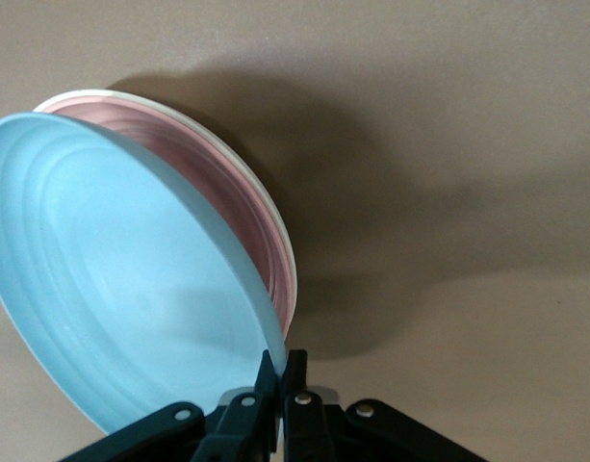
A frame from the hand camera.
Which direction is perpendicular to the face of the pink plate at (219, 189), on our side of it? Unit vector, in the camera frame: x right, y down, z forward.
(-0.36, 0.44, -0.82)

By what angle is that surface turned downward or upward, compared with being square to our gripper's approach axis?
down by 21°

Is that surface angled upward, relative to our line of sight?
no

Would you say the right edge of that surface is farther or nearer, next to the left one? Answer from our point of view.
nearer

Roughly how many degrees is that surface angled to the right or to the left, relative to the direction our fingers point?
left by 21°

